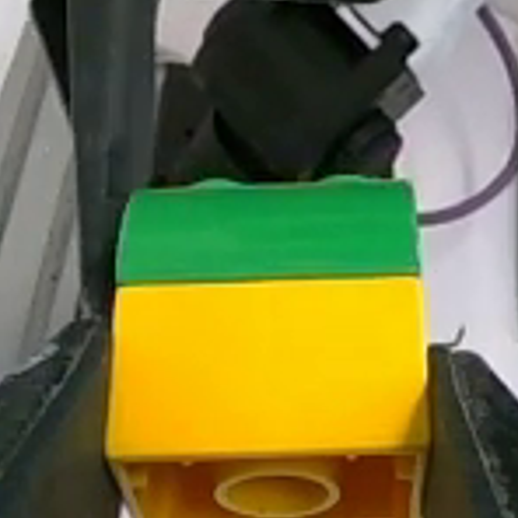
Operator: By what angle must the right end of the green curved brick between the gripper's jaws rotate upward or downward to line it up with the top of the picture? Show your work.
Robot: Ends: right (416, 229); left (119, 237)
Result: turn it down by 2°
